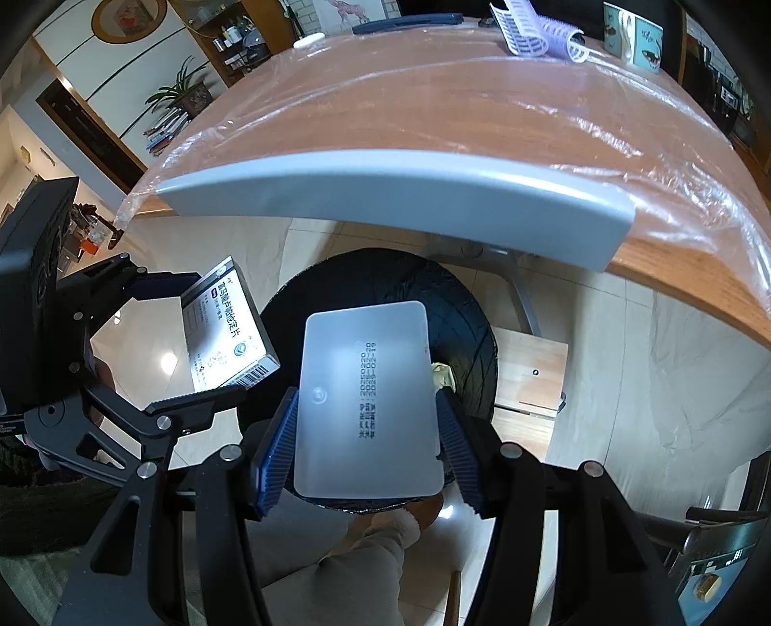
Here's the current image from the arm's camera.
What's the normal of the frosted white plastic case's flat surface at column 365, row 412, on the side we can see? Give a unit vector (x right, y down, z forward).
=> [-0.18, -0.55, -0.82]
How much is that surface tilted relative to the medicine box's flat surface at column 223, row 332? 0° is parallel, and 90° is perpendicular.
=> 3 degrees.
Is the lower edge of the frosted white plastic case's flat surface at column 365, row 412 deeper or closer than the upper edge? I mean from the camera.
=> Closer.
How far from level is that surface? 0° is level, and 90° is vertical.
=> 9 degrees.
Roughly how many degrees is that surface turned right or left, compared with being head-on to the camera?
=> Left by 14 degrees.
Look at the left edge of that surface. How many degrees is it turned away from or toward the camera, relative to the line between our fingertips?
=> Away from the camera by 13 degrees.
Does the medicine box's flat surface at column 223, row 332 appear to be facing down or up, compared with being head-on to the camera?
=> Up.
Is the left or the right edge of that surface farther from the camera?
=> The left edge.
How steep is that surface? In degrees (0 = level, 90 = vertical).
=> 7 degrees.
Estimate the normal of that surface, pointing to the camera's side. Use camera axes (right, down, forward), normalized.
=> [-0.17, -0.51, -0.85]
